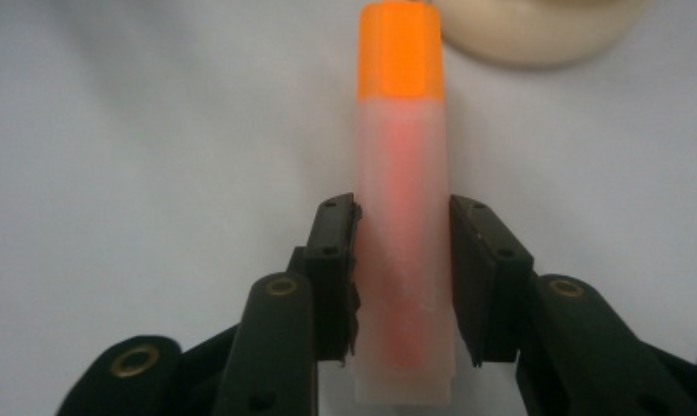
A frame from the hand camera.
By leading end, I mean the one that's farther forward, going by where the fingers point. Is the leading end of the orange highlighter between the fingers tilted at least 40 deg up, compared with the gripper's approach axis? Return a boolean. true
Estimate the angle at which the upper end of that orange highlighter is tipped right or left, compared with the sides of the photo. 2 deg left
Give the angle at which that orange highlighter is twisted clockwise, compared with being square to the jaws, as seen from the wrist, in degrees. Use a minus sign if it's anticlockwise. 0
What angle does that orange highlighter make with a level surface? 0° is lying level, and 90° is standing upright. 6 deg
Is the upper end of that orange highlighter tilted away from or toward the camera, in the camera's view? away
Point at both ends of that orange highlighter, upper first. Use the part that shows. (x=396, y=2) and (x=408, y=404)
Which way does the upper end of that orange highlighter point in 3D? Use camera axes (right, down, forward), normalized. (0.01, -0.97, 0.26)
